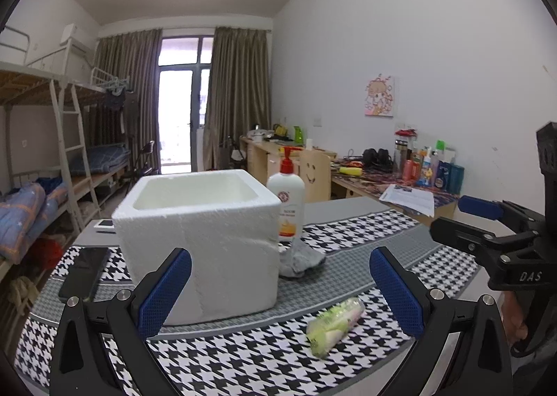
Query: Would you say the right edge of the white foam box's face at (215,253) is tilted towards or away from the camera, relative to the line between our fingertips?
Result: Away from the camera.
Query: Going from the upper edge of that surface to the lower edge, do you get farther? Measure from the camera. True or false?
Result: True.
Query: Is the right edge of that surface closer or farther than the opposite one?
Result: Farther.
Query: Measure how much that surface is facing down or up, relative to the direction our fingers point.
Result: 2° down.
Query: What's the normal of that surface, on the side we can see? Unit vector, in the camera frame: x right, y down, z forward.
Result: [0.40, 0.32, -0.86]
